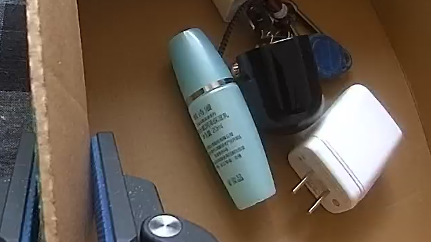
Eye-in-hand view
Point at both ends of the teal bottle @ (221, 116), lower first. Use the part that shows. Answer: (258, 202) and (180, 32)
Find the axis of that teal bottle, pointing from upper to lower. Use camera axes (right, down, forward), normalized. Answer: [0.42, 0.89, -0.18]
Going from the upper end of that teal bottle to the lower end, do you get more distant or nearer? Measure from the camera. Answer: nearer
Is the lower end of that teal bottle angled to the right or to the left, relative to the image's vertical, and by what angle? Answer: 25 degrees to the right
